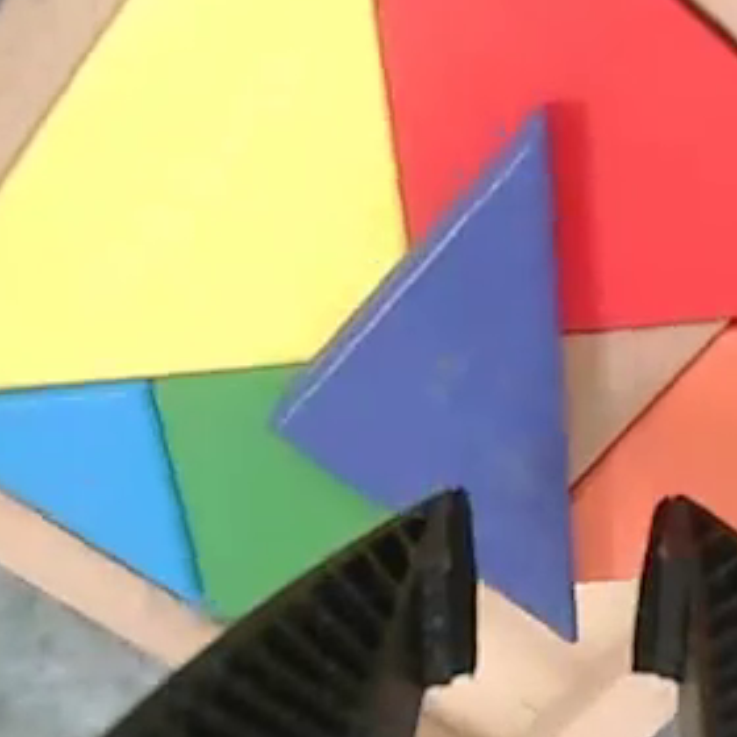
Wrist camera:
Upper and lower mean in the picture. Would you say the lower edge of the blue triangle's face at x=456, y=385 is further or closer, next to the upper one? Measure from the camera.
further
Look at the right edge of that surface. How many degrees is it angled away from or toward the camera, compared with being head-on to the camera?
4 deg toward
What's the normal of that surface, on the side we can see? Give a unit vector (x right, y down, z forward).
x=-0.12, y=0.47, z=-0.88
